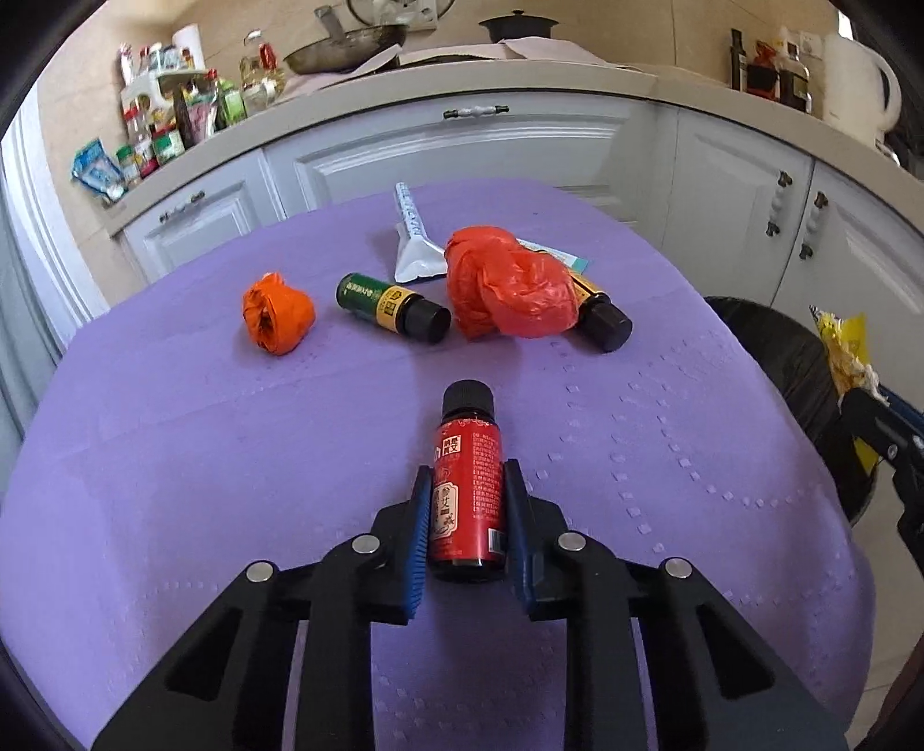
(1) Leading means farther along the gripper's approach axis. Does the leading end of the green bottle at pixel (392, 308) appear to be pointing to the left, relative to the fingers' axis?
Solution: yes
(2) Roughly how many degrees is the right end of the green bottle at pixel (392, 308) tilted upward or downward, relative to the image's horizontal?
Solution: down by 24 deg
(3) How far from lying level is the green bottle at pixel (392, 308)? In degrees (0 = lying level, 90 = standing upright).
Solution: 6 deg
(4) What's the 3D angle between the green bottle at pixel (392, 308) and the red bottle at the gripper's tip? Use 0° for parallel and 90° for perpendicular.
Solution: 57 deg
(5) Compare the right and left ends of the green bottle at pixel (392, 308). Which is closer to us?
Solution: right
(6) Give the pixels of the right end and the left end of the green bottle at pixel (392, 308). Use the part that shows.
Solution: (447, 333) and (338, 284)
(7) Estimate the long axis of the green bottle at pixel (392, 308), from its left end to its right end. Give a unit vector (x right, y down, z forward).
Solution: x=0.82, y=0.42, z=-0.38
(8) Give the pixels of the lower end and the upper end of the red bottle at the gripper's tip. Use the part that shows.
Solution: (467, 581) and (470, 379)
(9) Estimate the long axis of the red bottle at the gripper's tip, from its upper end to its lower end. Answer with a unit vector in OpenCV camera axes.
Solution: x=-0.02, y=0.70, z=-0.71
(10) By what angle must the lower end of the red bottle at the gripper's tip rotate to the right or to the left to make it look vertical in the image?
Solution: turn it right by 1 deg
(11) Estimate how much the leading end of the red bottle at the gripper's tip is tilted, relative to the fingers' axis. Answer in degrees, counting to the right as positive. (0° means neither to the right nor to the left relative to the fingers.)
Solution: 1
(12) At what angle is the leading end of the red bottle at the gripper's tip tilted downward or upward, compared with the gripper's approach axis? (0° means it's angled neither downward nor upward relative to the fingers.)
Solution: up by 31 deg
